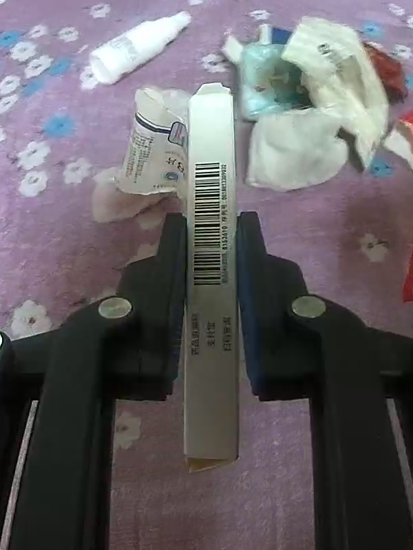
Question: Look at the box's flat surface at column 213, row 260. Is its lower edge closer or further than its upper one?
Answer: Closer.

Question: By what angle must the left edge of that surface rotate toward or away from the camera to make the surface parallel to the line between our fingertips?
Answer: Turn it toward the camera by 6 degrees.

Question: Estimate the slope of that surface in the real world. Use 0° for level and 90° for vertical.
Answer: 17 degrees.

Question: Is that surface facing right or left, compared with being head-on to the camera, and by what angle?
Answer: Left by 5 degrees.

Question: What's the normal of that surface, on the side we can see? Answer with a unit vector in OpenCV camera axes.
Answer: [-0.10, -0.16, -0.98]

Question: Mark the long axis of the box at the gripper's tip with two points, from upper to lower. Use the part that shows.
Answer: column 210, row 83 and column 213, row 470

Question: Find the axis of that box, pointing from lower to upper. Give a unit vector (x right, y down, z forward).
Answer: [0.00, -0.99, 0.15]

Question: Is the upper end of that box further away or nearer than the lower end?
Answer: Further away.

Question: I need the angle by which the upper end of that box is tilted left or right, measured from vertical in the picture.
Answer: Left by 1 degree.

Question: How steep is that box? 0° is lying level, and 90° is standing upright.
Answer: 12 degrees.

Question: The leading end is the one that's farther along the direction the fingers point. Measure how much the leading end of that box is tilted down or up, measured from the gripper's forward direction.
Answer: Up by 45 degrees.

